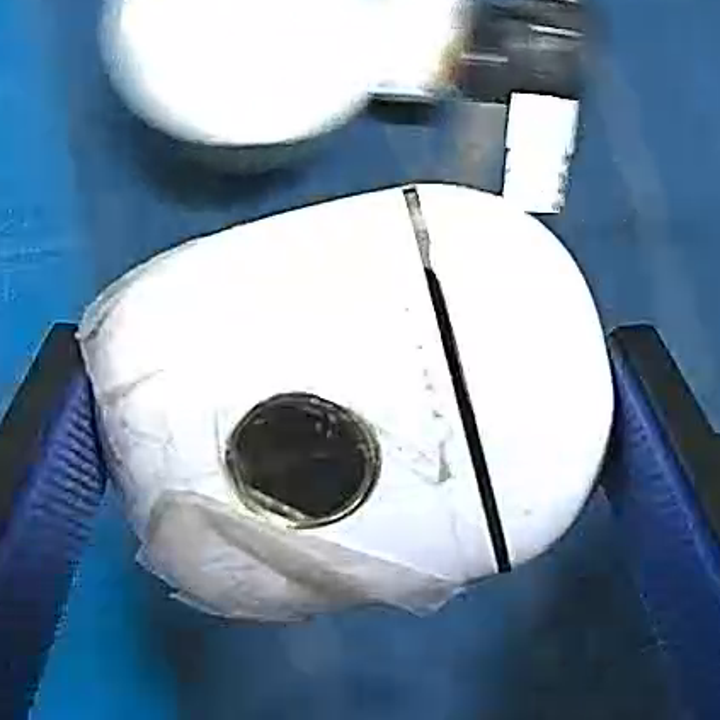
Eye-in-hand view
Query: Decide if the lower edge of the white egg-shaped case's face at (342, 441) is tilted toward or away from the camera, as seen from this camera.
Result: Away
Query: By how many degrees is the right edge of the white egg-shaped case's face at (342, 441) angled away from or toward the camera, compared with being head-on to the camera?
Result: 0 deg
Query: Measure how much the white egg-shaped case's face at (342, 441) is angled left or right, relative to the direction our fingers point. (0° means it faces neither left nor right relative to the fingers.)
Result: Left by 1 deg
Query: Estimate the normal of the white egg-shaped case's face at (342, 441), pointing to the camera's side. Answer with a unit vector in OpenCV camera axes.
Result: x=0.01, y=0.22, z=-0.98
